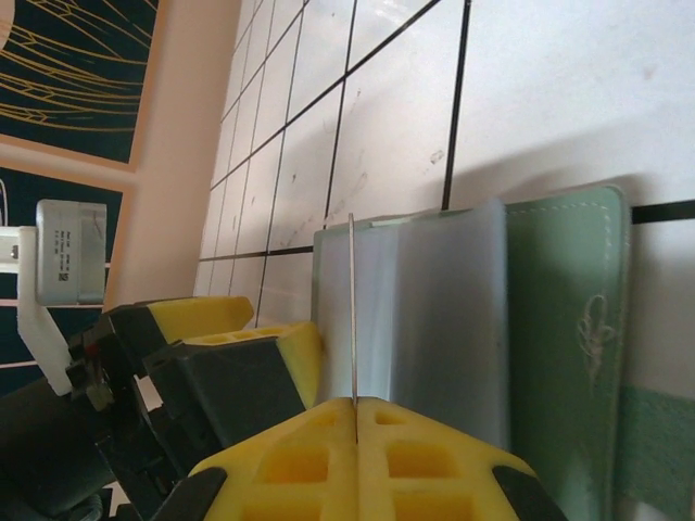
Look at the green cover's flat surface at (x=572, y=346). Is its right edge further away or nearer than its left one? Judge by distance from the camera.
Nearer
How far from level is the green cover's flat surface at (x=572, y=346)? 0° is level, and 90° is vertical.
0 degrees
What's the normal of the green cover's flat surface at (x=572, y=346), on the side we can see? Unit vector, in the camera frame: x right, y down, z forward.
x=-0.87, y=-0.15, z=-0.47
